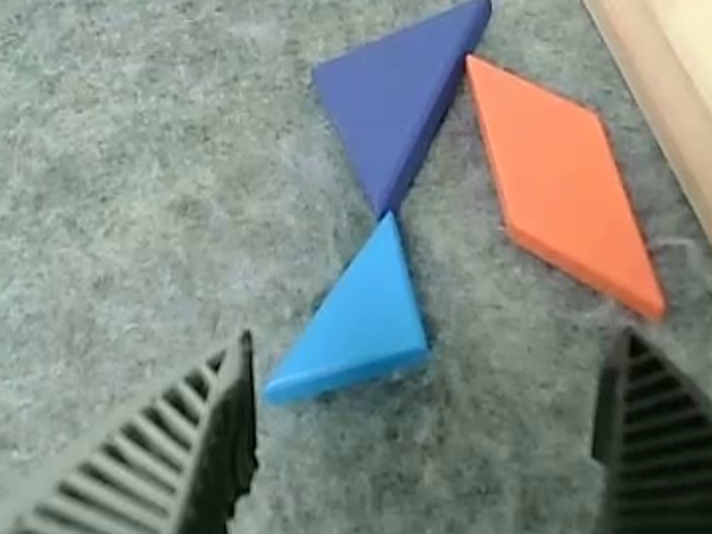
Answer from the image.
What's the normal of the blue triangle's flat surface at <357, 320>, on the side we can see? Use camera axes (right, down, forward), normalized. (-0.22, -0.47, -0.85)
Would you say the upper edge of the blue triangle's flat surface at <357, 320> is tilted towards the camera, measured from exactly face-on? no
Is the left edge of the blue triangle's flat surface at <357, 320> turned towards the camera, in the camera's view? no
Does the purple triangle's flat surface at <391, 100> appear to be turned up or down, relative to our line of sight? up
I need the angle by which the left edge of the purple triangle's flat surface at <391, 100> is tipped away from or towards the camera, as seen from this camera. away by 10°
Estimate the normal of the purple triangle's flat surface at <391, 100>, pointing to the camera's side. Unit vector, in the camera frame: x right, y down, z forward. (-0.18, -0.43, -0.89)
